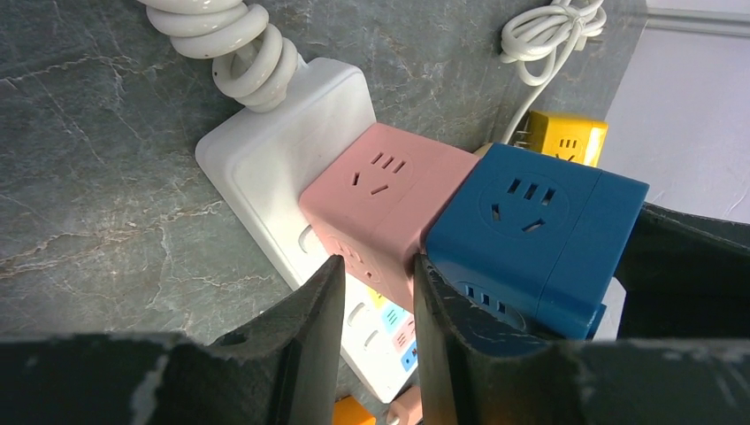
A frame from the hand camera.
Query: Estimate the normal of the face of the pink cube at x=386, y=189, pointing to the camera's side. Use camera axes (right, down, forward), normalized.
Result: x=-0.22, y=-0.59, z=-0.78
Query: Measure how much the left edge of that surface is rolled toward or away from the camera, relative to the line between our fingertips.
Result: 12° away from the camera
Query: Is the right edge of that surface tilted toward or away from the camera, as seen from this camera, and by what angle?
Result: 15° toward the camera
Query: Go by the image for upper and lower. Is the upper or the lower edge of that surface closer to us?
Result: the lower edge
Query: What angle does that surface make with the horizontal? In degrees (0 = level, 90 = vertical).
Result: 87°
